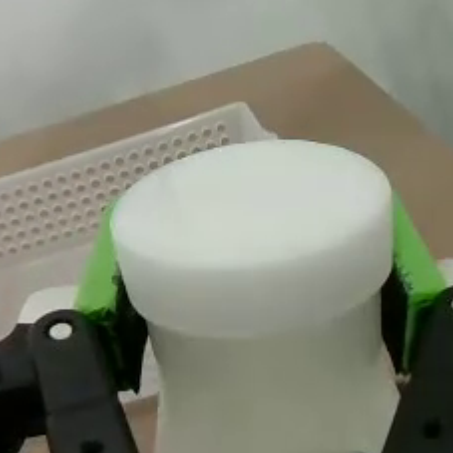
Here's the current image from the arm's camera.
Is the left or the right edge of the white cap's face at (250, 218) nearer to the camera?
Right.

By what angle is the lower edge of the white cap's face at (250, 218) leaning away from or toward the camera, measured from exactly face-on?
57 degrees toward.

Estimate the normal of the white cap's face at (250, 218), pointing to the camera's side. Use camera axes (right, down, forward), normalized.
x=-0.14, y=-0.82, z=-0.55

